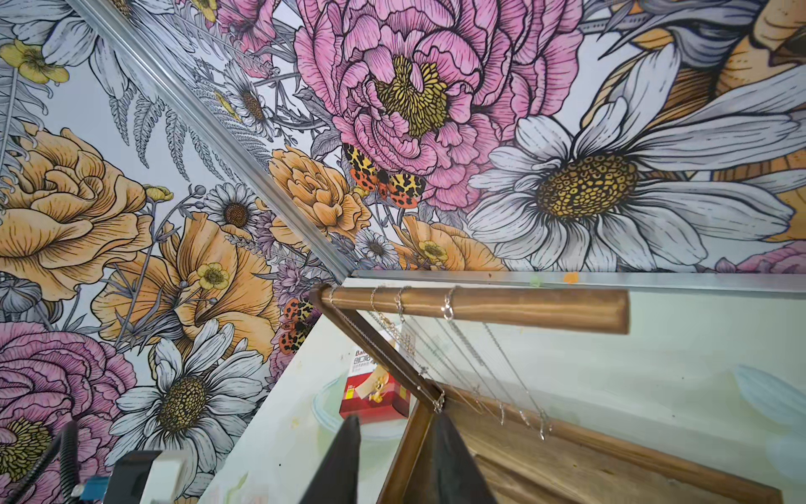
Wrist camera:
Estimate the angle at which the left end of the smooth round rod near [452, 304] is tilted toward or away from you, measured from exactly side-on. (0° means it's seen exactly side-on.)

away by 43°

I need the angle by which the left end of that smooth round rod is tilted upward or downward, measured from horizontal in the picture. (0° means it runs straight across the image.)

up by 3°

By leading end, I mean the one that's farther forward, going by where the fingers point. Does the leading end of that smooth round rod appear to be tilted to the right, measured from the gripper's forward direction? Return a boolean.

false

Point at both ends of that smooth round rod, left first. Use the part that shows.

[309, 297] and [630, 313]

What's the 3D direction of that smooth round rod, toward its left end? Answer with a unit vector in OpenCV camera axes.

(-0.74, 0.08, 0.67)

